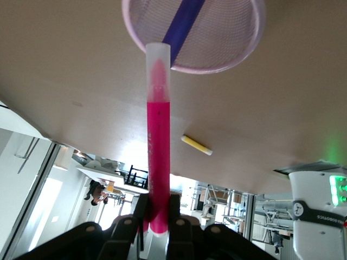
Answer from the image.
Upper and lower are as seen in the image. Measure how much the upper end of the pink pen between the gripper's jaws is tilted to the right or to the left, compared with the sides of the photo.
left by 1°

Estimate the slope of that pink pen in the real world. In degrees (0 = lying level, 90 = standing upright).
54°

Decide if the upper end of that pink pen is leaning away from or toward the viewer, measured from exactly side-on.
toward

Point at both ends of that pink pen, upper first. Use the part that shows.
(157, 42) and (160, 235)

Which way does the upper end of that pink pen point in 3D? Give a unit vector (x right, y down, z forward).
[0.00, -0.98, -0.21]

